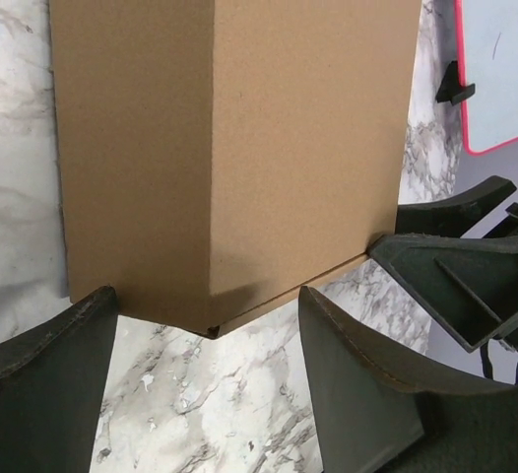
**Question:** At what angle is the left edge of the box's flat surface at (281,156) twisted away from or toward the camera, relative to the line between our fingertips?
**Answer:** 50° toward

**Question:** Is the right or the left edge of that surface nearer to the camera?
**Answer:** Left

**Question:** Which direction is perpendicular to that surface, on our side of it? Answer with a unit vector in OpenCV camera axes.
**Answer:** [0.81, 0.18, -0.55]

